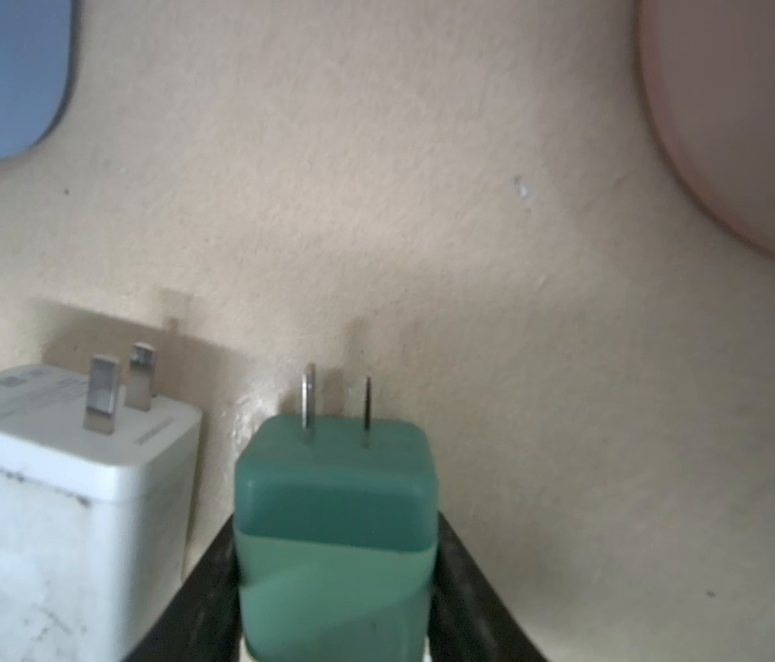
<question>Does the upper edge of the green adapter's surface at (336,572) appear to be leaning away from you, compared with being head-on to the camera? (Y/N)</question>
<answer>N</answer>
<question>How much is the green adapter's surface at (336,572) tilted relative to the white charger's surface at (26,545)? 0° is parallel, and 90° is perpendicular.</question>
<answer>6°</answer>
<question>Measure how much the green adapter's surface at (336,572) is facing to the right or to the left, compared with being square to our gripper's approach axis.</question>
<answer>to the left by 4°</answer>
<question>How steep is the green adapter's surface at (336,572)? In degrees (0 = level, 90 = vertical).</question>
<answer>6°</answer>
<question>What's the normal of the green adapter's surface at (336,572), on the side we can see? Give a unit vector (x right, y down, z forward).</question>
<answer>(0.08, 0.14, -0.99)</answer>
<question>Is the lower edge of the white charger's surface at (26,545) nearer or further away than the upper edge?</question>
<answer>further away</answer>
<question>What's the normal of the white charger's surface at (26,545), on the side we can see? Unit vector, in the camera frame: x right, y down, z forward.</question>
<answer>(-0.01, 0.18, -0.98)</answer>
